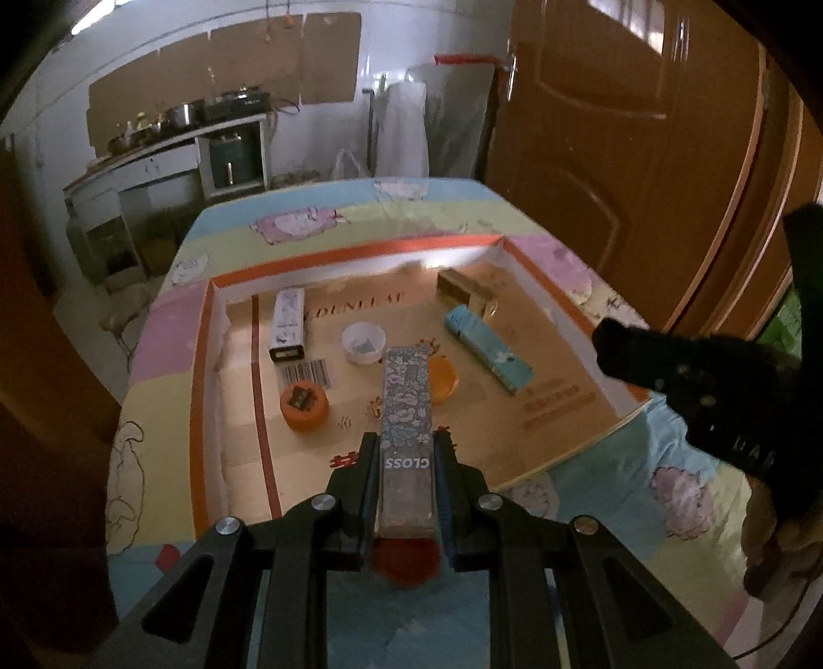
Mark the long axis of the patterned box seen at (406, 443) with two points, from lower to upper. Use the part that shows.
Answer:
(405, 543) and (407, 343)
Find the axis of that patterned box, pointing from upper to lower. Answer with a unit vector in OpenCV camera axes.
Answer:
x=0.00, y=0.73, z=-0.68
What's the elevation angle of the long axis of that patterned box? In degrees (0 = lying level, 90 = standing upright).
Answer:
3°
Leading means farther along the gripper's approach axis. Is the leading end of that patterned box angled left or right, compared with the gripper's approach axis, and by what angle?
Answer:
1° right
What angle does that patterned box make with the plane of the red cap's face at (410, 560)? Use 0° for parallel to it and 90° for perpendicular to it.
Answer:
13°
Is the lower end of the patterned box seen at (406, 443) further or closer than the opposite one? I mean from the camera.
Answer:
closer
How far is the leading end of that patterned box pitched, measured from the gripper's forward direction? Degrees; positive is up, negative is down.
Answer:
36
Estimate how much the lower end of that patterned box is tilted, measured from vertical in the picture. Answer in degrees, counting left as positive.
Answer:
1
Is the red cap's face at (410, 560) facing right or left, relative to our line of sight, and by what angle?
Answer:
12° right
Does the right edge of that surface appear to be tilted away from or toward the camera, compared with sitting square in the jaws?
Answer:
away
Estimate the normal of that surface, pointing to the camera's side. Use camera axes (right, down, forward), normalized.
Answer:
x=0.20, y=-0.49, z=-0.85
